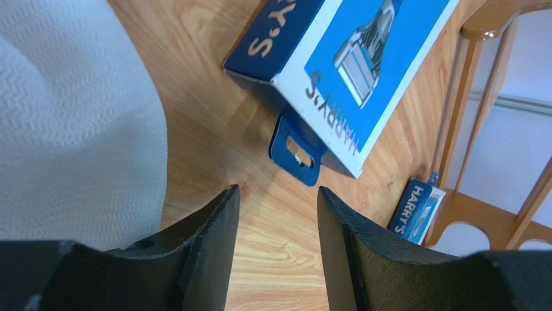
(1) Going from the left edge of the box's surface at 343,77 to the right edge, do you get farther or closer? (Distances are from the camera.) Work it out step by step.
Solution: Normal (right, down, forward): x=0.68, y=0.34, z=-0.65
Result: farther
